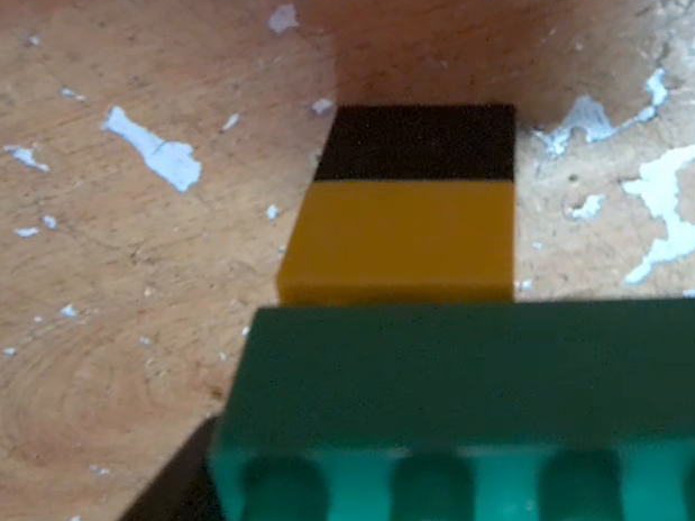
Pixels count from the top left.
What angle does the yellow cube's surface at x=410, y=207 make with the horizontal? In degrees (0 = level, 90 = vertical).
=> 88°
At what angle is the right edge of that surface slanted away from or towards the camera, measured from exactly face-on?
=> towards by 8°
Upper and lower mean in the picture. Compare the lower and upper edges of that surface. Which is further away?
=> upper
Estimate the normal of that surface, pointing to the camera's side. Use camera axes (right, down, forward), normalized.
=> [-0.14, -0.69, -0.71]
